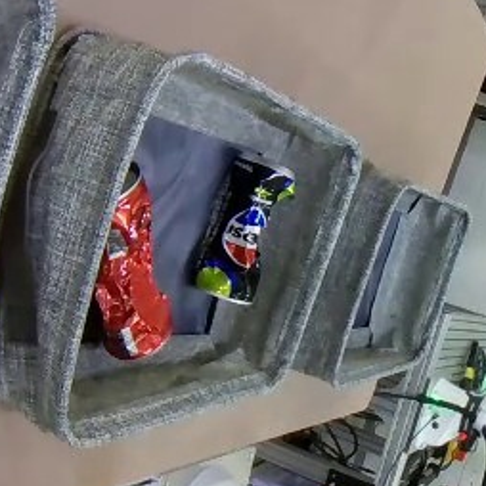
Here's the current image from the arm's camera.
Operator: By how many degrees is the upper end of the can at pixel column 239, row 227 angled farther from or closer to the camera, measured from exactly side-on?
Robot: 4° farther from the camera
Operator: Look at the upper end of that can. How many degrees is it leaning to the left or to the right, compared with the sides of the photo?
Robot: 20° to the right
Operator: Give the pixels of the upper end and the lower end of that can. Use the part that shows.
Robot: column 265, row 158 and column 214, row 296
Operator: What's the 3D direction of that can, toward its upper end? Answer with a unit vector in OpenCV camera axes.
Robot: (0.34, -0.94, 0.06)
